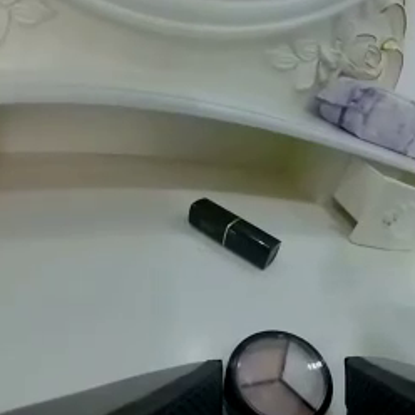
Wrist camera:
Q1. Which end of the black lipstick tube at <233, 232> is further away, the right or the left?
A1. left

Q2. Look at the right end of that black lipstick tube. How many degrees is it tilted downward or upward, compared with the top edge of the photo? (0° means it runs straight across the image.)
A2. 31° down

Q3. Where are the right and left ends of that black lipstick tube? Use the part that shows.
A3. <274, 258> and <190, 206>

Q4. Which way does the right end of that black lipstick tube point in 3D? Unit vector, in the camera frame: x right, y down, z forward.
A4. x=0.75, y=0.45, z=-0.48

